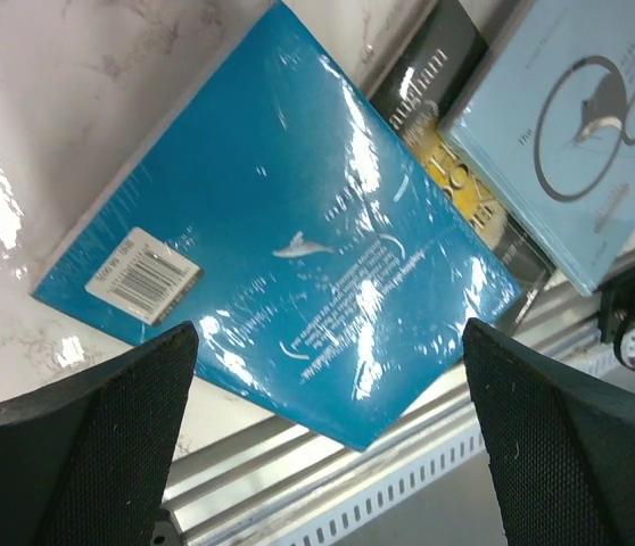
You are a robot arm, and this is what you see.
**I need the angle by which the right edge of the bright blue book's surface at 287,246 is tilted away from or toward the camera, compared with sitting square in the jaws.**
Away by 21°.

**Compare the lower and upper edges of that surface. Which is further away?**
Lower.

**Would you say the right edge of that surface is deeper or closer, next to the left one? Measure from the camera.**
Deeper.

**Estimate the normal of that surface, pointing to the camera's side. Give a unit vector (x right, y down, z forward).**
(0.32, 0.44, -0.84)

